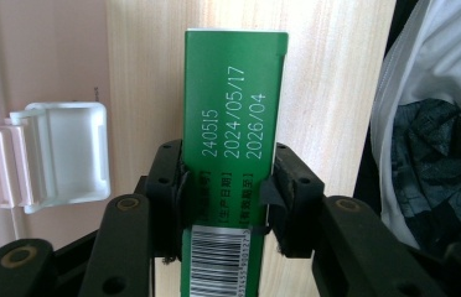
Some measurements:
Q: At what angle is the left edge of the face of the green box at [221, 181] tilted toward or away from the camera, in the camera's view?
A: 1 deg toward the camera.
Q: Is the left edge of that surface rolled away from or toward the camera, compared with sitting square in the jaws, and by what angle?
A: 4 deg away from the camera.
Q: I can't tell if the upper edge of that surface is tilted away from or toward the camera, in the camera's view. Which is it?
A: Toward the camera.
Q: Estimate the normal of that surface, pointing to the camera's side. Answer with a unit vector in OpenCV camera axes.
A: x=0.05, y=0.21, z=-0.98
